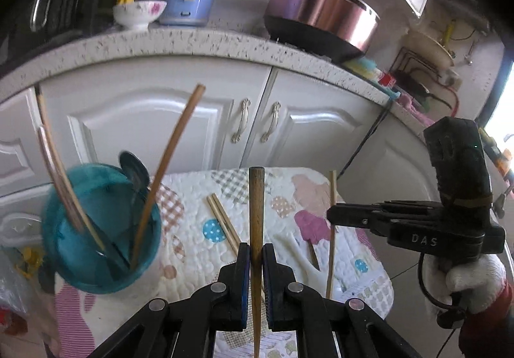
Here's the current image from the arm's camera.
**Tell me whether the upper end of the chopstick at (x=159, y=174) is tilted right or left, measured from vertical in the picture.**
Right

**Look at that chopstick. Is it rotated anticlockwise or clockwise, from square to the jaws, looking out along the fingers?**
Clockwise

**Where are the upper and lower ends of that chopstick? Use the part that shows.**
(x=202, y=85) and (x=132, y=269)

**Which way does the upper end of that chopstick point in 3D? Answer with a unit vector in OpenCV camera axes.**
[0.45, -0.89, -0.06]

